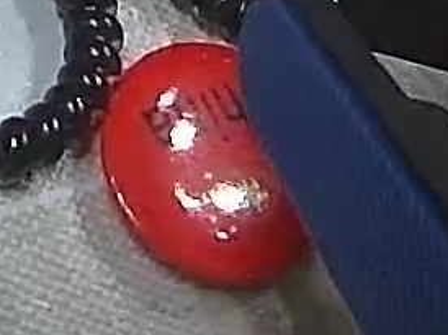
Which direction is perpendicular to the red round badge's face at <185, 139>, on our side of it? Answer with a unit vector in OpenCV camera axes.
x=0.29, y=-0.45, z=-0.84

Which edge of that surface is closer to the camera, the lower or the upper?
The lower edge

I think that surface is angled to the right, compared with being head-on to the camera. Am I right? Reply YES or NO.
YES

